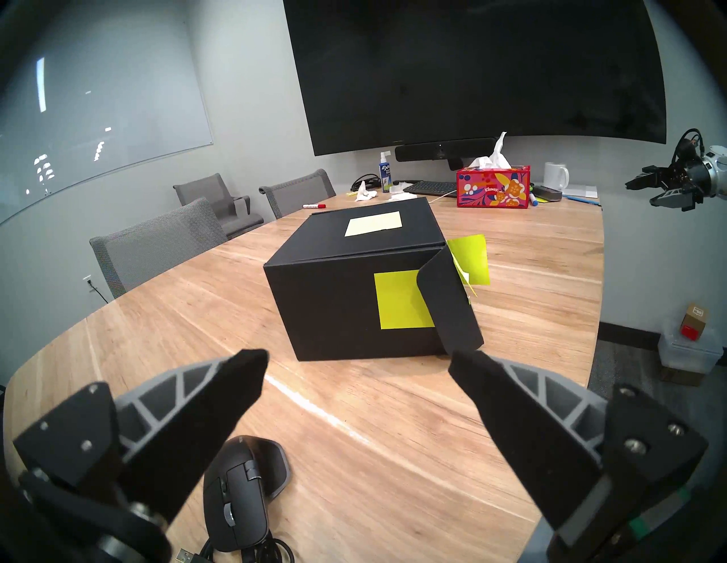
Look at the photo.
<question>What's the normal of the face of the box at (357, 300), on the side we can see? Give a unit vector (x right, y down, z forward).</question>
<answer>[-0.10, 0.49, -0.87]</answer>
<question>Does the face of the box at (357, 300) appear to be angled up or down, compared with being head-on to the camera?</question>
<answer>Down.</answer>
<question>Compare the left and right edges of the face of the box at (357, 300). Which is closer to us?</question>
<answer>The right edge.</answer>
